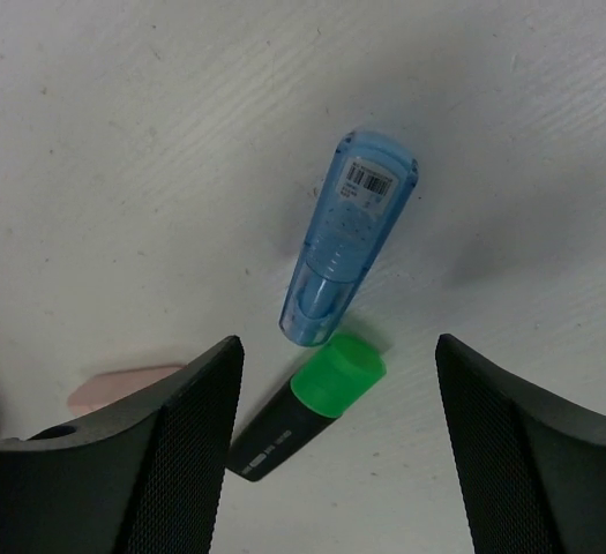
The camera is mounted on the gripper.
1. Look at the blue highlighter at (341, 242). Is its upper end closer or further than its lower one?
Closer
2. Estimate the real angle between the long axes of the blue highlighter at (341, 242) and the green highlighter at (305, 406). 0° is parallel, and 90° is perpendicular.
14°
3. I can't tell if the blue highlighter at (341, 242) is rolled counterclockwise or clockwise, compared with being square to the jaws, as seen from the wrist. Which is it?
Clockwise
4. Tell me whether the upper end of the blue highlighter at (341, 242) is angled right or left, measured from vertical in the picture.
Right
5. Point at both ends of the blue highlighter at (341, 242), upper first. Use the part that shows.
(386, 137) and (298, 344)
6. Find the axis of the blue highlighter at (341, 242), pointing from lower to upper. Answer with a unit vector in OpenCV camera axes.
[0.29, -0.76, -0.58]
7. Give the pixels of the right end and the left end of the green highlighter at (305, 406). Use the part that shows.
(369, 343) and (234, 475)
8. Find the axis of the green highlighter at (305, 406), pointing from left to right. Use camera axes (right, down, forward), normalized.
[0.52, -0.66, -0.55]
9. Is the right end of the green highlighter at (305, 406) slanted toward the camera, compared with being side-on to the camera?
Yes
